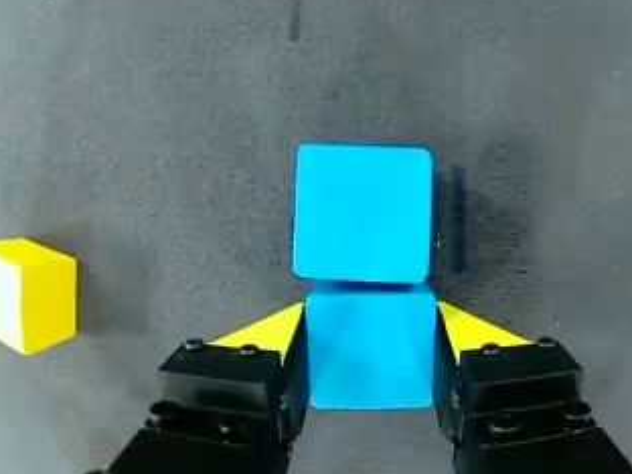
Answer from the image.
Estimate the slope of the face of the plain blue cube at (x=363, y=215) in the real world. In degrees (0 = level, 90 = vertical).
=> 1°
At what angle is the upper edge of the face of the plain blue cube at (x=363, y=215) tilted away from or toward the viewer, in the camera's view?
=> 3° toward the viewer
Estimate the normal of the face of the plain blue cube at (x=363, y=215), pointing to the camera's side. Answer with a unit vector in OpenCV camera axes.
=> [-0.15, 0.10, -0.98]
